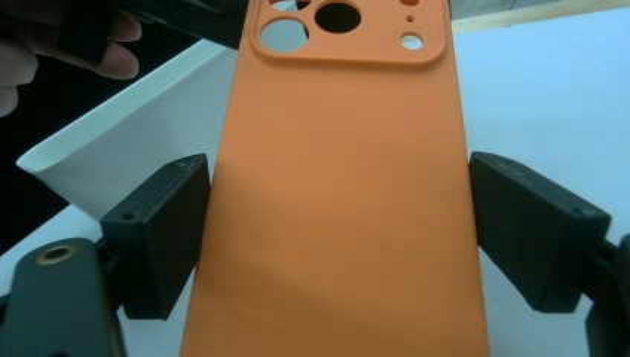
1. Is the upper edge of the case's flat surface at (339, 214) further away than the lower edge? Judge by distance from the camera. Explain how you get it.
Normal (right, down, forward): x=-0.03, y=-0.30, z=-0.95
Result: Yes.
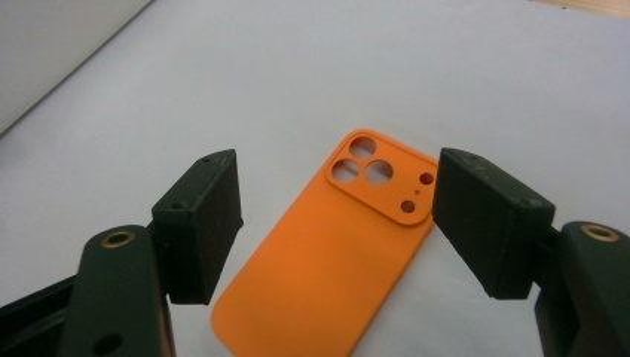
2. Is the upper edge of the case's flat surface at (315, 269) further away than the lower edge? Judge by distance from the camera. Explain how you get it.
Normal (right, down, forward): x=-0.21, y=-0.44, z=-0.88
Result: Yes.
